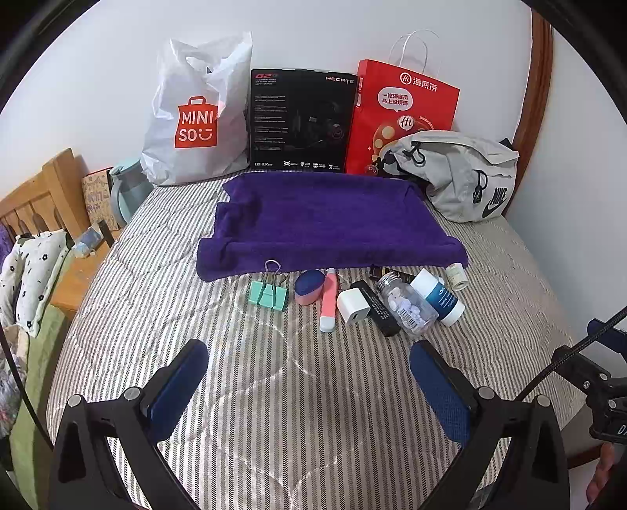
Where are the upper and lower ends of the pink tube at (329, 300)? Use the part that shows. (332, 269) and (326, 332)
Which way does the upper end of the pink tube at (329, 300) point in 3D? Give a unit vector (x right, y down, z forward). x=0.11, y=-0.68, z=0.72
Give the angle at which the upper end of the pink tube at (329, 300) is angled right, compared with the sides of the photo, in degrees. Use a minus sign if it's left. 5
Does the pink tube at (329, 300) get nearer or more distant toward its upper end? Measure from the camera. More distant.
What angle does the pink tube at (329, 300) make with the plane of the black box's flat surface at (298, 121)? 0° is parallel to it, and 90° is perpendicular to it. 82 degrees.
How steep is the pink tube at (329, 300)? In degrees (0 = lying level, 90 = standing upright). 0 degrees.
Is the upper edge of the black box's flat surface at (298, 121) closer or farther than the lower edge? Closer.
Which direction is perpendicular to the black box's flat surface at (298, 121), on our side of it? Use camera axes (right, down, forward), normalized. x=0.03, y=0.69, z=-0.72
